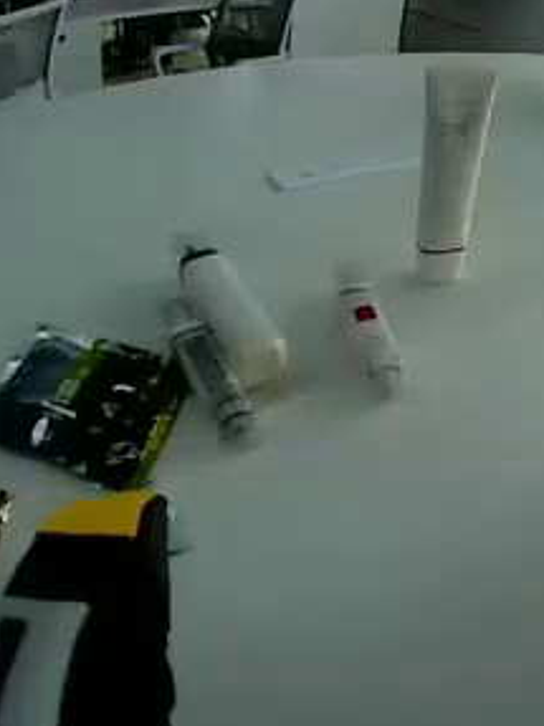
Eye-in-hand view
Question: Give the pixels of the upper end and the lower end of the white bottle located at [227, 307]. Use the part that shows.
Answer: [183, 235] and [275, 377]

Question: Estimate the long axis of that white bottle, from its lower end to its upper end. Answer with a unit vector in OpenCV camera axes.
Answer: x=-0.45, y=-0.62, z=0.64

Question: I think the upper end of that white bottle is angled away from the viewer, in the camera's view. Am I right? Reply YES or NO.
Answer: YES

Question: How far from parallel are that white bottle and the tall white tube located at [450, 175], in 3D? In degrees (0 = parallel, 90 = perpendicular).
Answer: 85 deg

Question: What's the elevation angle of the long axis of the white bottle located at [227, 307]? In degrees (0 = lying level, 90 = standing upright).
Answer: 2 deg

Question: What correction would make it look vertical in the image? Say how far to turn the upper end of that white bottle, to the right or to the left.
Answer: Turn it 33 deg right

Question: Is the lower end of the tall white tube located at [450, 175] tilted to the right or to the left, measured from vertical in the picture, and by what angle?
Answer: 7 deg left

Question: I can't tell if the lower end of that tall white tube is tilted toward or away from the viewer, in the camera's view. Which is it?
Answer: Away

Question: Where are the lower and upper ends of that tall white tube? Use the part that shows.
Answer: [438, 282] and [463, 67]

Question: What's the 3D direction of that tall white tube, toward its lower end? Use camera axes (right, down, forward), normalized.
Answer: x=0.10, y=0.74, z=0.66

